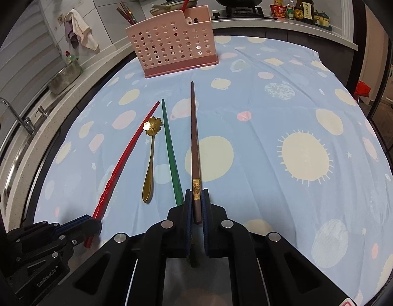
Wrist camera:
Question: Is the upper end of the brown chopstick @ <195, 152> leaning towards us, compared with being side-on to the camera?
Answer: No.

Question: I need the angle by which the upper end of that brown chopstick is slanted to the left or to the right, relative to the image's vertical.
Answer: Left by 2 degrees.

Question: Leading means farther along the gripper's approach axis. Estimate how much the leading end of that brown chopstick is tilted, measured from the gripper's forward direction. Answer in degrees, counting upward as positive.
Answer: 38

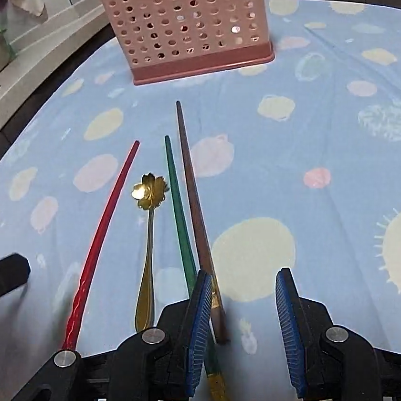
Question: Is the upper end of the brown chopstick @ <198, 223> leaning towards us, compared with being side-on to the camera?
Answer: No.

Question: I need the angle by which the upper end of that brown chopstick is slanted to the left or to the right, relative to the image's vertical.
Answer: Left by 11 degrees.

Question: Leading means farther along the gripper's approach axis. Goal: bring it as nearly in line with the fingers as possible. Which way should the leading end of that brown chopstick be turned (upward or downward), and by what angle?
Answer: Turn it down by 35 degrees.

